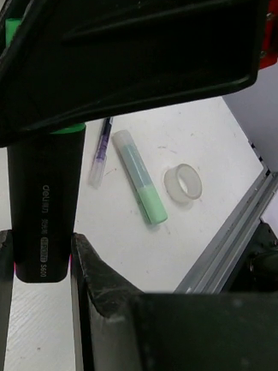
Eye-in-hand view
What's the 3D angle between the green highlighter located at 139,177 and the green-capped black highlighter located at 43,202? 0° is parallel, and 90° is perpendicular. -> 43 deg
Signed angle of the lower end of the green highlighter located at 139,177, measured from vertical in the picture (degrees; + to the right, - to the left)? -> 23
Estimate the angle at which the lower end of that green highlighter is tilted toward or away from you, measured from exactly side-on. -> 7 deg toward me
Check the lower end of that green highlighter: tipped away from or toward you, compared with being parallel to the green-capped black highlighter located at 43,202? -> toward me
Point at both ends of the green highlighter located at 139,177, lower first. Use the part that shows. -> 159,223 and 120,131
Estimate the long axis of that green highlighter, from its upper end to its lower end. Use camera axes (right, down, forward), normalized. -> (0.39, 0.92, -0.09)
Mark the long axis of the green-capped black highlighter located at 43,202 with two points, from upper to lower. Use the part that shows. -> 46,121 and 40,283
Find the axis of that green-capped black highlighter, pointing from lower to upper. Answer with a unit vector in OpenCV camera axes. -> (0.15, -0.90, -0.40)
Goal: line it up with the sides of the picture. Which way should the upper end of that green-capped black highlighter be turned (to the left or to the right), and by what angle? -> turn it 2 deg to the left
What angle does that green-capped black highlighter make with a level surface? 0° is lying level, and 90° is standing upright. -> 41 deg
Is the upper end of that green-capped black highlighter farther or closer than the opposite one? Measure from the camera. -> closer
